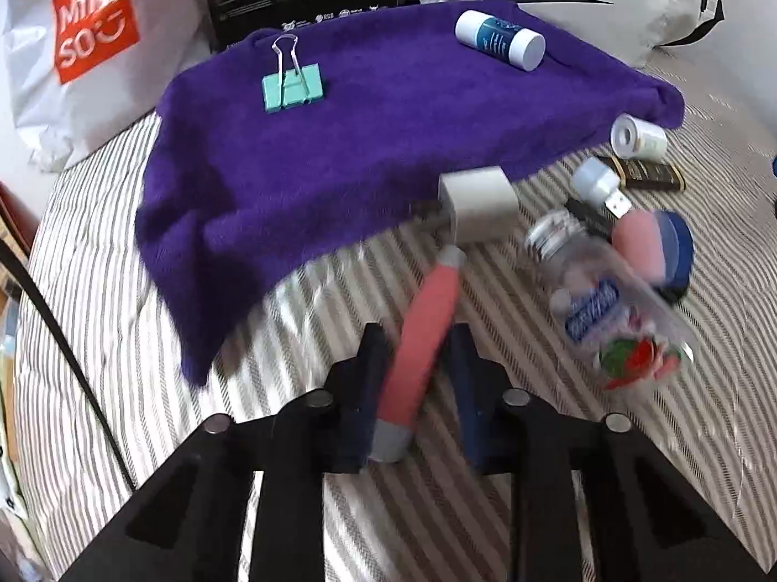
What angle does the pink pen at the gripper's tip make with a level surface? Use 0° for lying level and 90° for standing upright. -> 2 deg
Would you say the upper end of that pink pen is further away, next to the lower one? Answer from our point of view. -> yes
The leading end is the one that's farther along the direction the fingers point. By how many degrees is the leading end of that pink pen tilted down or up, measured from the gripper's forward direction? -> 43 deg up
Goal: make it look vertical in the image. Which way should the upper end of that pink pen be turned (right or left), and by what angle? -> turn it 18 deg left
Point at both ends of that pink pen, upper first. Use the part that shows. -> (451, 245) and (380, 462)
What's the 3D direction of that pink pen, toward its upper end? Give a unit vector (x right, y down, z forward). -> (0.33, -0.86, 0.38)
